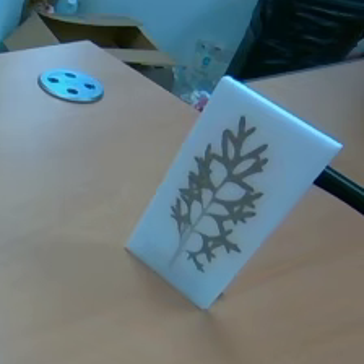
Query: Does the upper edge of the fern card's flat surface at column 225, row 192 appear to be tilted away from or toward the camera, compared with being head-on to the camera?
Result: Toward
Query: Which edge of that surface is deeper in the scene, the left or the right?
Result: Left
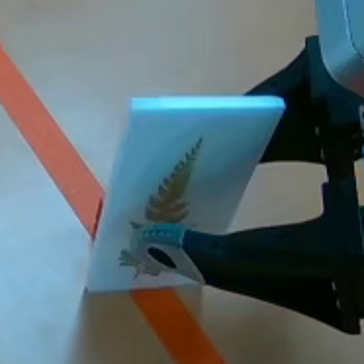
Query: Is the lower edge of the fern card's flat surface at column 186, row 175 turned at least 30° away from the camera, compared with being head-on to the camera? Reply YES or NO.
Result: YES
